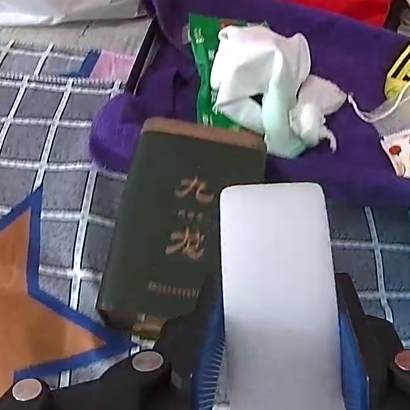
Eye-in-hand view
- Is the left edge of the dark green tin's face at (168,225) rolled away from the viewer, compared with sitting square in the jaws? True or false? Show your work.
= Normal (right, down, forward): (0.08, -0.49, -0.87)
Line between the fingertips: (0.99, 0.01, -0.16)
Result: false
